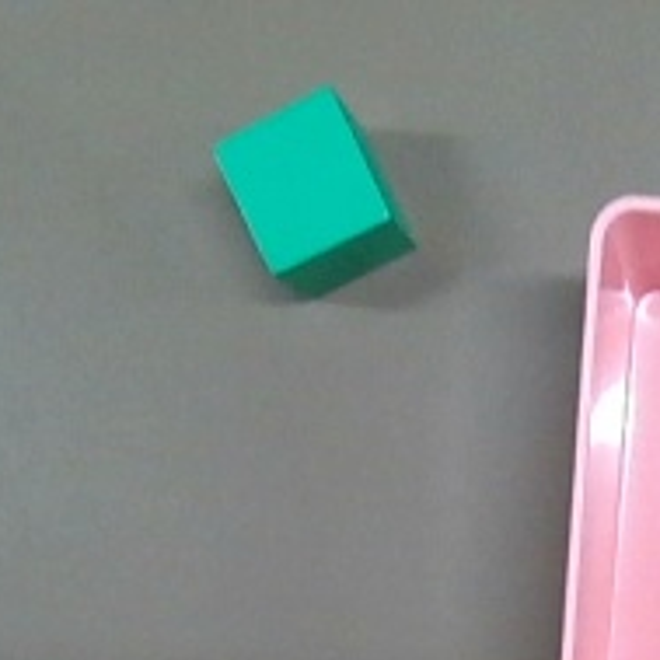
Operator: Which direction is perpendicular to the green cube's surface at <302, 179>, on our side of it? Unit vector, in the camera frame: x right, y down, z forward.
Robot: [-0.26, -0.13, -0.96]
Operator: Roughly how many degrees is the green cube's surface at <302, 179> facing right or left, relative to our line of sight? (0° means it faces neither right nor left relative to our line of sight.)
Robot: 16 degrees left
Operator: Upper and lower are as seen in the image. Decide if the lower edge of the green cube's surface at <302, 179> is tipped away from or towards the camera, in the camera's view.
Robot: towards
